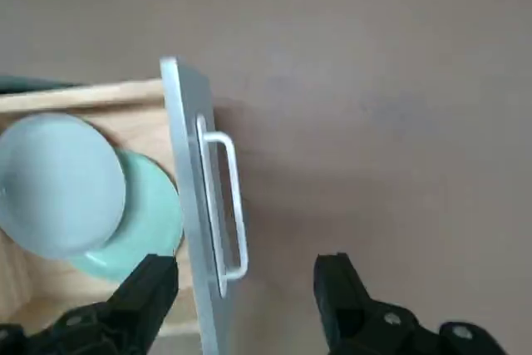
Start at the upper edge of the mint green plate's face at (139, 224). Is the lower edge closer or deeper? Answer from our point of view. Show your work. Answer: Normal (right, down, forward): (-0.03, 0.22, -0.97)
Result: deeper
